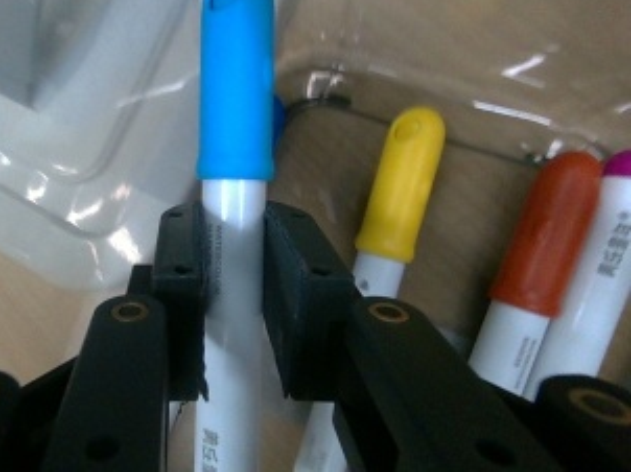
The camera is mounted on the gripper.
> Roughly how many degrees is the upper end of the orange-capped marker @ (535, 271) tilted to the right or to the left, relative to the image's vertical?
20 deg right
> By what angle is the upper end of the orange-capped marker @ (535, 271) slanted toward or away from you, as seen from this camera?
5 deg away
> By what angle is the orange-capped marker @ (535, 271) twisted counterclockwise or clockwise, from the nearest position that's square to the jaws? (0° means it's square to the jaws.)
19 deg CW
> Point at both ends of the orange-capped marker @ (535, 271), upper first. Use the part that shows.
(579, 152) and (493, 383)
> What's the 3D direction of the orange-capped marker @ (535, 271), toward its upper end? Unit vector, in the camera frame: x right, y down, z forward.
x=0.33, y=-0.95, z=0.03
